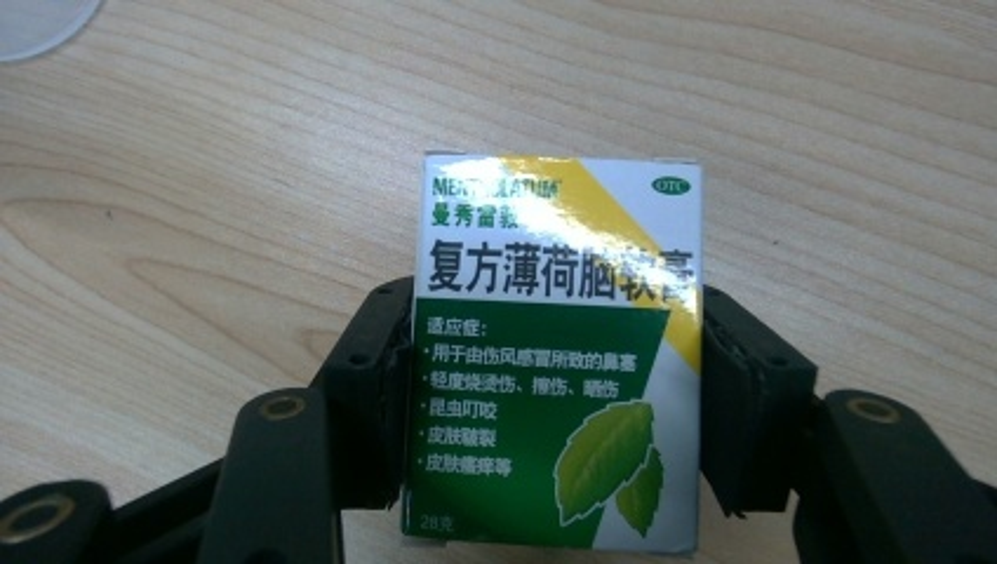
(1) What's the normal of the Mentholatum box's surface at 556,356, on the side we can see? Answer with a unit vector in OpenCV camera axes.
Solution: [-0.03, -0.09, -1.00]
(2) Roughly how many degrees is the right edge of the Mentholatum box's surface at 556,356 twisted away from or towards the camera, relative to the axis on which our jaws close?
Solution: 2 degrees towards the camera.
